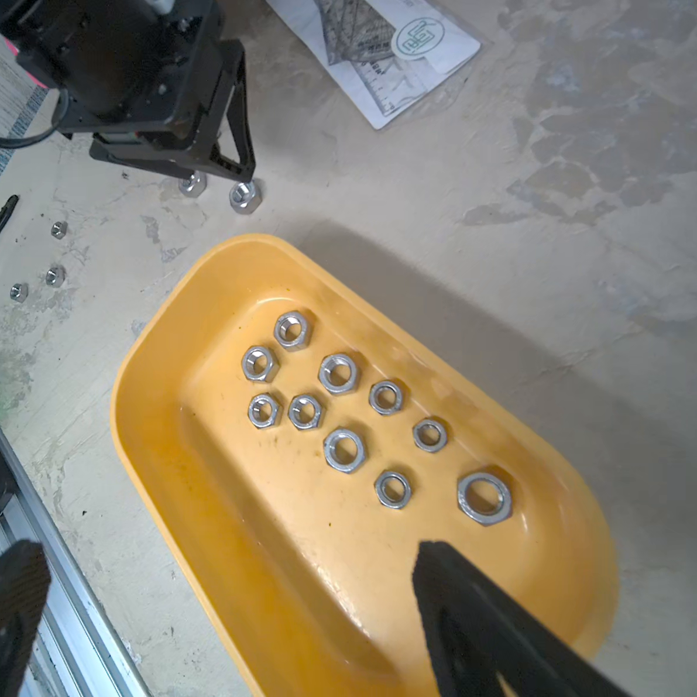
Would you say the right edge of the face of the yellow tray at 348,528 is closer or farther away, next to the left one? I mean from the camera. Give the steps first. Normal (right, down, forward): (-0.21, -0.23, -0.95)
Result: Closer.
